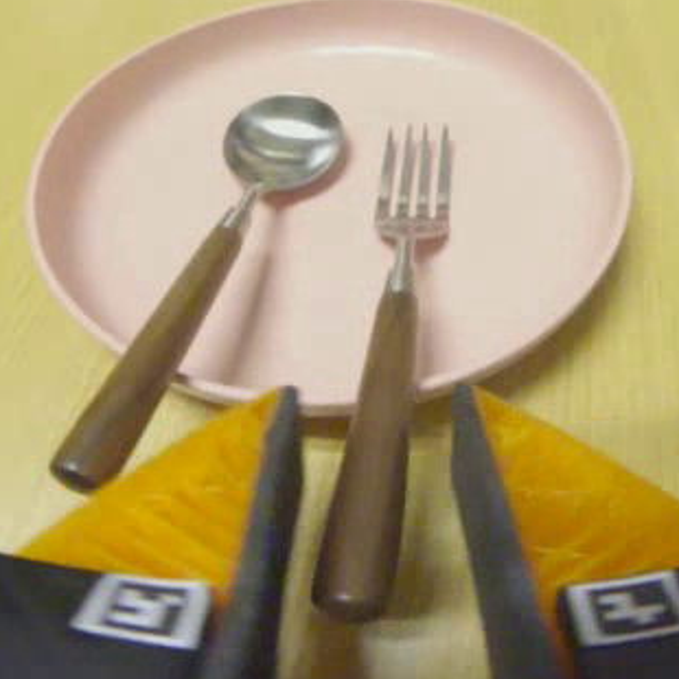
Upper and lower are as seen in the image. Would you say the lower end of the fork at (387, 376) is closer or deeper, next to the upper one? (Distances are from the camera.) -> closer
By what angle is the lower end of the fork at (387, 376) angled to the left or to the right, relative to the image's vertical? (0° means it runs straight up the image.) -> 8° left
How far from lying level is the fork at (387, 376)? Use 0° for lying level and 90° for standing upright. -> 21°
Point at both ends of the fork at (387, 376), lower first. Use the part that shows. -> (353, 622) and (420, 125)
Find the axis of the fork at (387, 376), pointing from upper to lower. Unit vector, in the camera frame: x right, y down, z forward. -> x=-0.13, y=0.61, z=-0.78
